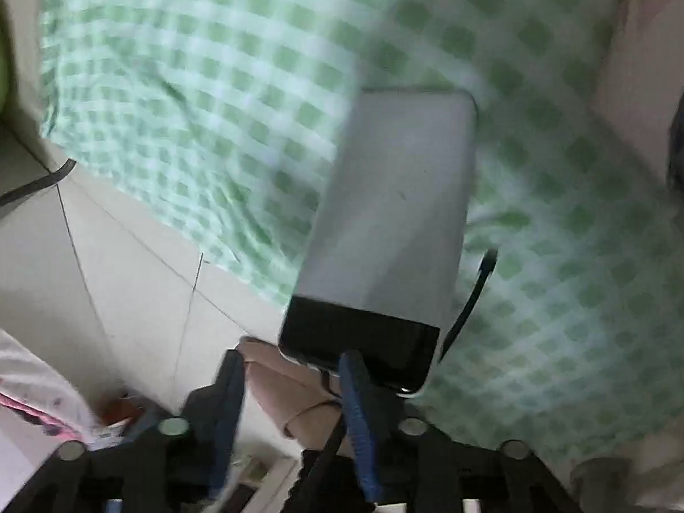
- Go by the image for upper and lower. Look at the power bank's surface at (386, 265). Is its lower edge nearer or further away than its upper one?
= Nearer.
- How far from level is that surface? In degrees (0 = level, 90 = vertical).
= 49 degrees.
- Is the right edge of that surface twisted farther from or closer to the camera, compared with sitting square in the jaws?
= Closer.
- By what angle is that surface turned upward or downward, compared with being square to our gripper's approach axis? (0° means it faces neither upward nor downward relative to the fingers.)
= Up by 23 degrees.
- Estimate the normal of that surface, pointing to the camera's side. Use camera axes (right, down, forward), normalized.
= (-0.26, -0.19, -0.95)
